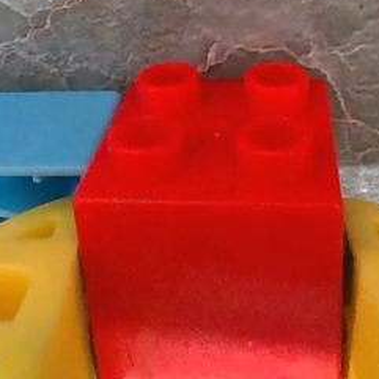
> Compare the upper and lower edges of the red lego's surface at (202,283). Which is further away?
Lower.
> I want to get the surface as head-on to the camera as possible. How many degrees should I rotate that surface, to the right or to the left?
Turn it 7 deg right.
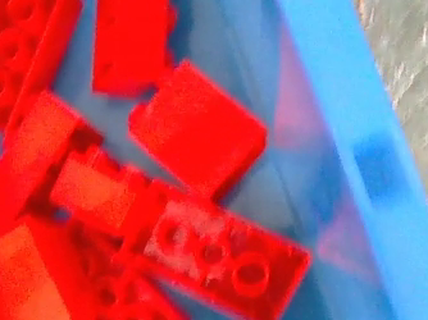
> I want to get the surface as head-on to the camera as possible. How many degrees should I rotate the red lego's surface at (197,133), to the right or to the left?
Turn it 6 deg right.
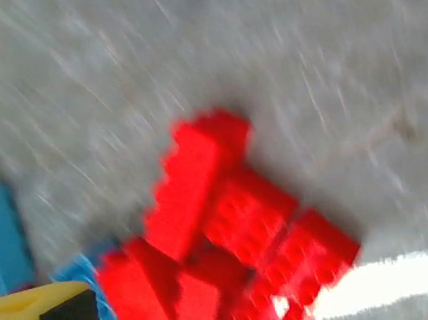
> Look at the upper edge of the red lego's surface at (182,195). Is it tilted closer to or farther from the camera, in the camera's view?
Closer.
